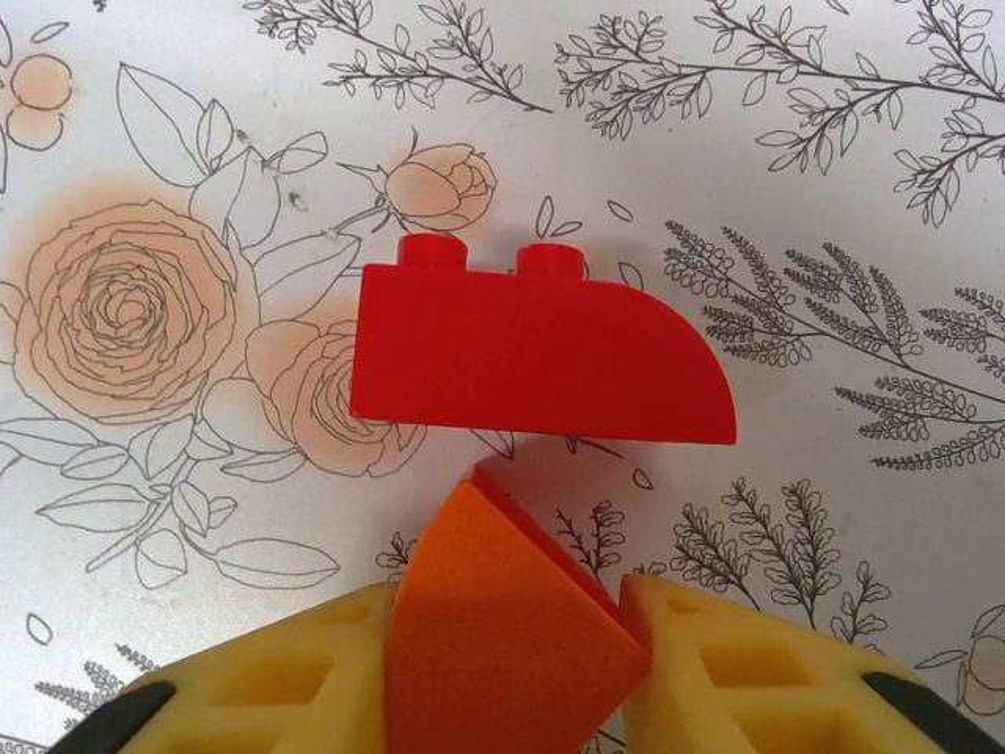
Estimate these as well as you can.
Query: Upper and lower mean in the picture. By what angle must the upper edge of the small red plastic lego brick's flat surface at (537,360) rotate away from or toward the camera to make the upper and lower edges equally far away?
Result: turn it toward the camera by 7 deg
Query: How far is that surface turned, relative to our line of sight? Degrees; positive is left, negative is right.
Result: -5
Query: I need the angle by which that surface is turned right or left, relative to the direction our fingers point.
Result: right by 2 deg
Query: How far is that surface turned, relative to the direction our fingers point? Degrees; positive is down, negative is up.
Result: -31
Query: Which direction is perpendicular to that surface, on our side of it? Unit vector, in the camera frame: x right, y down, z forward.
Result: x=0.03, y=-0.10, z=-0.99
